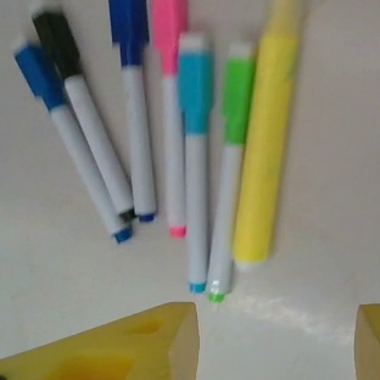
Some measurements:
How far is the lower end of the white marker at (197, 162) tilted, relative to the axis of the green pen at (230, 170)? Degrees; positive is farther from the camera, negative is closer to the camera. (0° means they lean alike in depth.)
-5
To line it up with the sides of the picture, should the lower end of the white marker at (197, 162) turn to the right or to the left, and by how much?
Turn it 1° to the left.
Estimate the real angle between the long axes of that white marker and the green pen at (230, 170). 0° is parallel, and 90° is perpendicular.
7°.
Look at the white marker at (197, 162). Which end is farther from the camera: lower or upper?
The lower end.
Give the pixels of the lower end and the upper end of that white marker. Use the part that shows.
(199, 292) and (195, 33)
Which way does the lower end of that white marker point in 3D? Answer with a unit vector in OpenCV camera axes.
(0.02, 0.97, 0.24)
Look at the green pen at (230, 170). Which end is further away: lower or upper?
The lower end.
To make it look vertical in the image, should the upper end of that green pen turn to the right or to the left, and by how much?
Turn it 6° to the left.
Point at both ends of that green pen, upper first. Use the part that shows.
(244, 41) and (216, 302)
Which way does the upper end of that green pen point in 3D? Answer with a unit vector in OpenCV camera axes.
(0.08, -0.94, -0.32)
